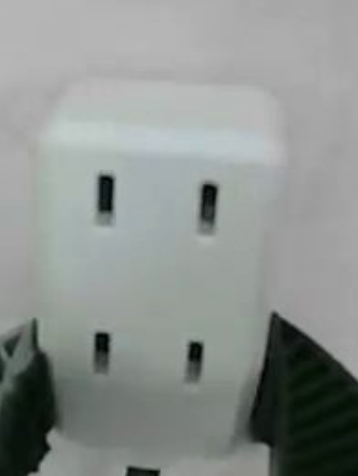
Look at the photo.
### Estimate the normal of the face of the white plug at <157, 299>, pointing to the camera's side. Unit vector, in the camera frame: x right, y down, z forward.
(-0.07, 0.46, -0.89)

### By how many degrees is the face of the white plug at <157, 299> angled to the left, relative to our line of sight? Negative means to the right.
7

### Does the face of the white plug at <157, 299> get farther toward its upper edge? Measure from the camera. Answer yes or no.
no

